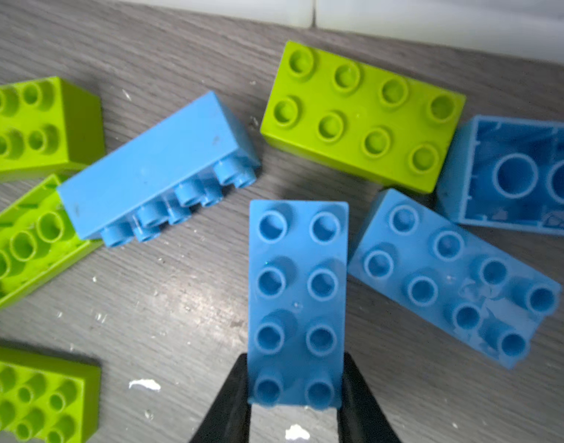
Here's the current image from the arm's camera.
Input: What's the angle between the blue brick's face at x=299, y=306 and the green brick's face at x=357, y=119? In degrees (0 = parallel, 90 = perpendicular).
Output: 7°
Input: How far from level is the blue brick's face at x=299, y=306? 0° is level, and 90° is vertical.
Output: 7°
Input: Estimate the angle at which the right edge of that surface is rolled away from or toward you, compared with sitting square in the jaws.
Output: 2° toward
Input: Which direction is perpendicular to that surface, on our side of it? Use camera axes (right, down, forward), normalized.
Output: [-0.08, -0.04, -1.00]
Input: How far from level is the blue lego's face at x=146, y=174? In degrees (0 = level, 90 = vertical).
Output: 2°
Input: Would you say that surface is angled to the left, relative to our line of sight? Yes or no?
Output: Yes
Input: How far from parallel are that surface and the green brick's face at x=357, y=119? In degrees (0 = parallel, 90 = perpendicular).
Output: 2°
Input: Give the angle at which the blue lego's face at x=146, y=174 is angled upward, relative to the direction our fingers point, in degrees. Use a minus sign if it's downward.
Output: 23
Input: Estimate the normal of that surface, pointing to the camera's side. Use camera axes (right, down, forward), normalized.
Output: [-0.13, 0.06, -0.99]
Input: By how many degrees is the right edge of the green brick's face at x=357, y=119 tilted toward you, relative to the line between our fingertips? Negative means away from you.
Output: 7
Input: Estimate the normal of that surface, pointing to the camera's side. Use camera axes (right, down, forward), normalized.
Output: [-0.16, 0.05, -0.99]
